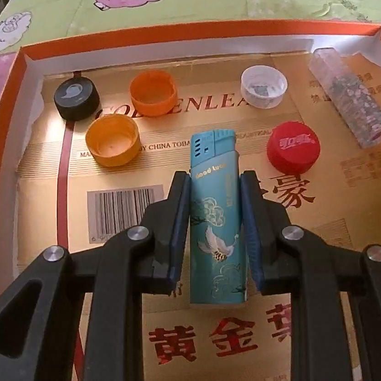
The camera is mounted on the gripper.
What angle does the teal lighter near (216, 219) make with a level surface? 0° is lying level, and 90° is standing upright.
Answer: 3 degrees
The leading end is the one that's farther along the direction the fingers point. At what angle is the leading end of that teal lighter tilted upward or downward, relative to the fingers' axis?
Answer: 38 degrees up
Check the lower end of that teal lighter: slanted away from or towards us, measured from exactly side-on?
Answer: towards
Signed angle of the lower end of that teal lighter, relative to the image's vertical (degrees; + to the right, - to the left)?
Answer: 3
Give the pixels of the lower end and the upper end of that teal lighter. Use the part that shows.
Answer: (221, 307) and (211, 129)
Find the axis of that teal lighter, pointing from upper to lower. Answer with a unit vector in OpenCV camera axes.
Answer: (0.01, 0.94, -0.34)
